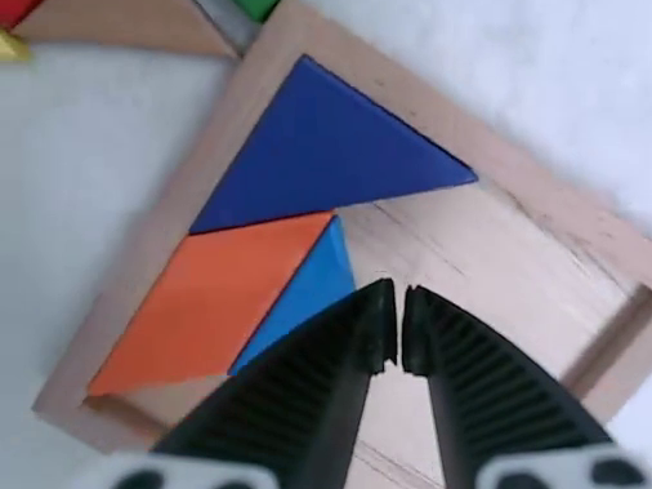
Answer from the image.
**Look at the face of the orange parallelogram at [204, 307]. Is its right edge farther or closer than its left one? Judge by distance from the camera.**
closer

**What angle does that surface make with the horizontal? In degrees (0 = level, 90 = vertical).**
1°

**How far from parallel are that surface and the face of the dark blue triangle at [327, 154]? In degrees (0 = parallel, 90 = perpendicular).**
1°

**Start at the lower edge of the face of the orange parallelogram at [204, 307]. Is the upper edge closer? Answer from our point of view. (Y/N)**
Y

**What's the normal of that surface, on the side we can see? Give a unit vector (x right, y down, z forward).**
(-0.13, 0.34, -0.93)

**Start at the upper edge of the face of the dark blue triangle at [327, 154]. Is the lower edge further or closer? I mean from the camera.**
further

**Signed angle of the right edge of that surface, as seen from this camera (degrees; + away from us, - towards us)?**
-8

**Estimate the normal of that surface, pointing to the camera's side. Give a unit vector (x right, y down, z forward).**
(-0.13, 0.37, -0.92)

